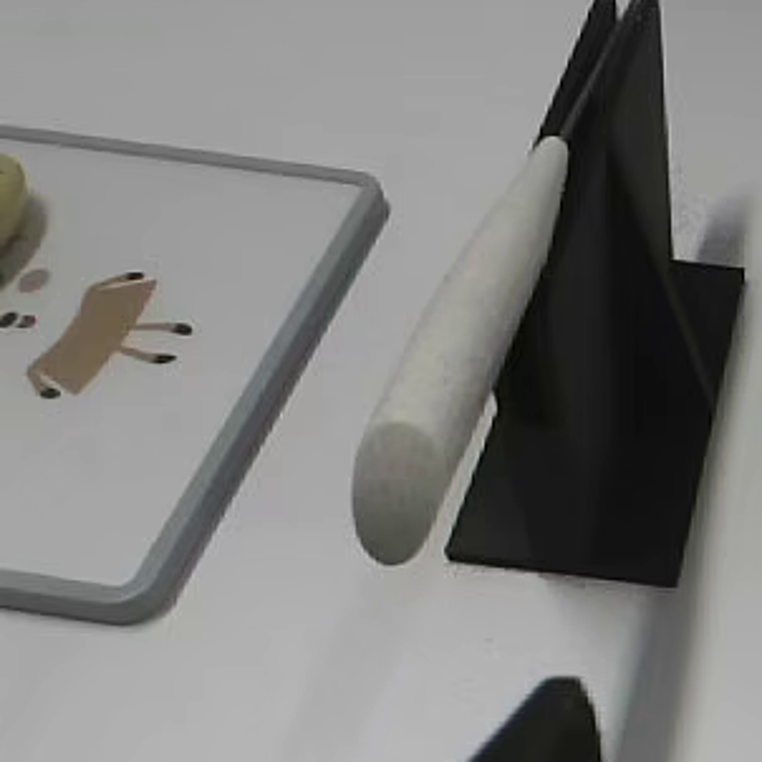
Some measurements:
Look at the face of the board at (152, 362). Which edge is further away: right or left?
Left.

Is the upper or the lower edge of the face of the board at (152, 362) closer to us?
Lower.

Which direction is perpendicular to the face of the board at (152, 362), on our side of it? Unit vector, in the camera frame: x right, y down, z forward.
x=-0.21, y=-0.68, z=-0.71

